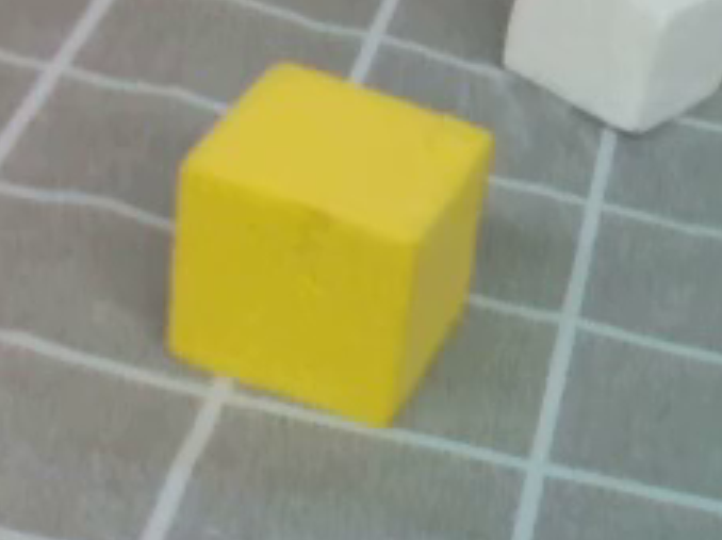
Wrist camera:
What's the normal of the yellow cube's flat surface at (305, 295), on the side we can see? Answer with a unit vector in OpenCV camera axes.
x=-0.37, y=0.51, z=-0.78
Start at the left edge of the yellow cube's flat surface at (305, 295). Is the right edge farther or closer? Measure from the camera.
closer
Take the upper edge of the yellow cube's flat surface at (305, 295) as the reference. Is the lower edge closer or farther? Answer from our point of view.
farther
